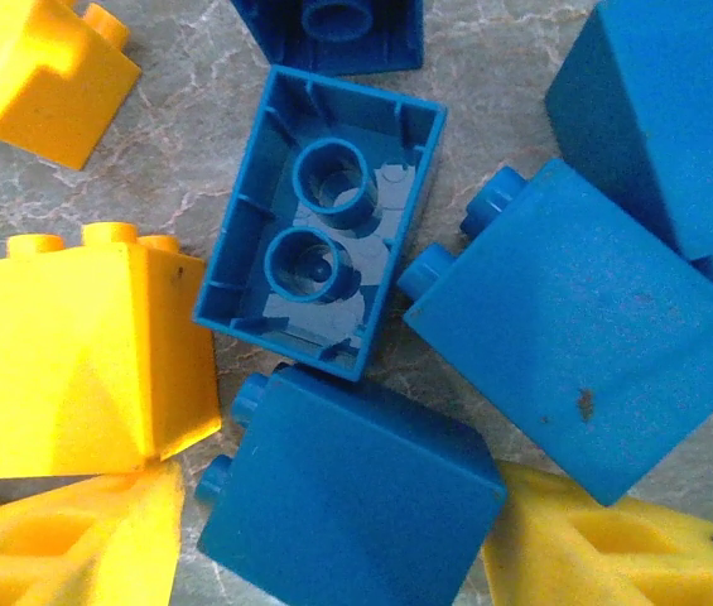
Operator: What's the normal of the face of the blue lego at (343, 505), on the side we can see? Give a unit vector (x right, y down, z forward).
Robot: (-0.15, 0.00, -0.99)
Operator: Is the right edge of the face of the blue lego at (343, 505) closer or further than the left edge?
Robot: closer
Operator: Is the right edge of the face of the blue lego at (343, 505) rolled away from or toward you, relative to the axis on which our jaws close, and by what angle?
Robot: 12° toward me
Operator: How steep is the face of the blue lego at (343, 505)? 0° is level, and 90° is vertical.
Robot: 1°
